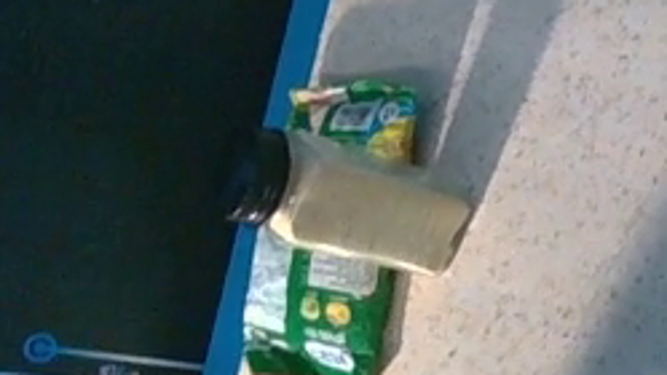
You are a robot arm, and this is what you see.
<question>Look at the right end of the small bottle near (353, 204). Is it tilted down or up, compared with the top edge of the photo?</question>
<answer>down</answer>
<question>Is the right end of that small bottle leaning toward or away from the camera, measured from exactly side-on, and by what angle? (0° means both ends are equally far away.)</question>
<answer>28° away from the camera</answer>
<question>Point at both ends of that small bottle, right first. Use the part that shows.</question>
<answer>(463, 238) and (235, 167)</answer>
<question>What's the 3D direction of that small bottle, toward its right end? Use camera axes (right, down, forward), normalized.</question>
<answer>(0.86, 0.27, 0.44)</answer>
